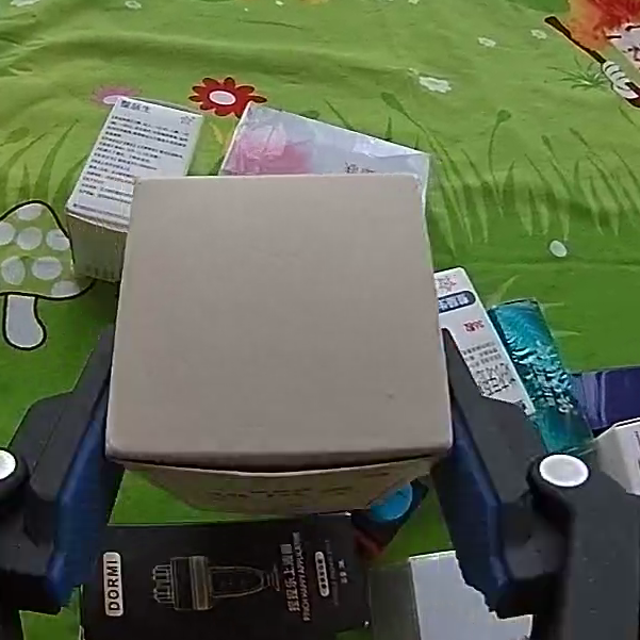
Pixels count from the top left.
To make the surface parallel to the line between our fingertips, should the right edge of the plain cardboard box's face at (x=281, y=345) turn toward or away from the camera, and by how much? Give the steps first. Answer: Normal (right, down, forward): x=0.05, y=-0.36, z=-0.93
Line between the fingertips: x=1.00, y=0.00, z=0.08
Result: turn it 1 degree away from the camera
